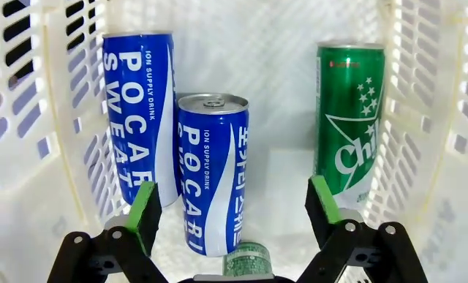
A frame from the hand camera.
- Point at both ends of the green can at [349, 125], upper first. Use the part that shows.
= [351, 42] and [340, 207]
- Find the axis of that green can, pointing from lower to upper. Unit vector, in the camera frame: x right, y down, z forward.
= x=-0.08, y=-0.91, z=-0.41
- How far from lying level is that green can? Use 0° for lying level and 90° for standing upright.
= 0°.
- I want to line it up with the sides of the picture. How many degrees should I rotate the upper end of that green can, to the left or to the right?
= Turn it 4° left.
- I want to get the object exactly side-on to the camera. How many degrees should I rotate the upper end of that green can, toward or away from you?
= Turn it 23° away from me.
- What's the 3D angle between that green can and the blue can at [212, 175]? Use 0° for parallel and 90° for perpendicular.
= 7°.
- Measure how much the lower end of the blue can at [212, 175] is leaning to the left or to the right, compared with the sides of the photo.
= 0°.
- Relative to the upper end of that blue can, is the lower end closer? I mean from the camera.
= No.
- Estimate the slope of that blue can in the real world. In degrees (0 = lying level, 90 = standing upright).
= 0°.
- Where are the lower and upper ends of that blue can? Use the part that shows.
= [213, 256] and [212, 93]
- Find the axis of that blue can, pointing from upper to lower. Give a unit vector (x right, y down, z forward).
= x=-0.03, y=0.92, z=0.39
